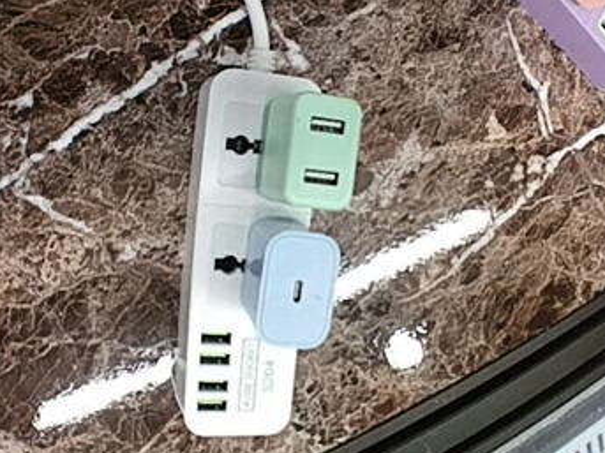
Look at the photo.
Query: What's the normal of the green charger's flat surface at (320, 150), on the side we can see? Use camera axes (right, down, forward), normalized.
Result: (0.28, 0.12, -0.95)
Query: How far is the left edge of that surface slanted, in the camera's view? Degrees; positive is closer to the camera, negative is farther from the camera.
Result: 18
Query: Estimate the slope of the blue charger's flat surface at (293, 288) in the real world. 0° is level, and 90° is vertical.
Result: 4°.
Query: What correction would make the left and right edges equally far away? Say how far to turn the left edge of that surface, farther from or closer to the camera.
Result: Turn it farther from the camera by 12°.
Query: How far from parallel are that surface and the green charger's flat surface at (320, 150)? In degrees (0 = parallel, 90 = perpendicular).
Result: 4°.
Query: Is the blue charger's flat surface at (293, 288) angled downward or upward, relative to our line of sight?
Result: Down.
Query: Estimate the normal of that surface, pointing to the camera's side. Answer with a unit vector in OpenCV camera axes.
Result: (0.22, 0.12, -0.97)
